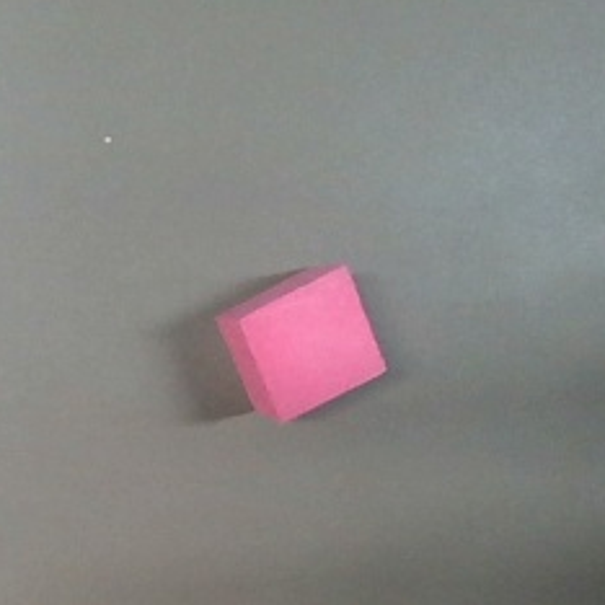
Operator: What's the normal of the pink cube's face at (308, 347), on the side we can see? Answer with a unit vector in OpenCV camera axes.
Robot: [0.23, 0.00, -0.97]
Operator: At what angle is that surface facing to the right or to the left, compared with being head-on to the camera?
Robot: Right by 13 degrees
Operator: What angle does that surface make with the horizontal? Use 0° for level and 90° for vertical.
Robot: 2 degrees
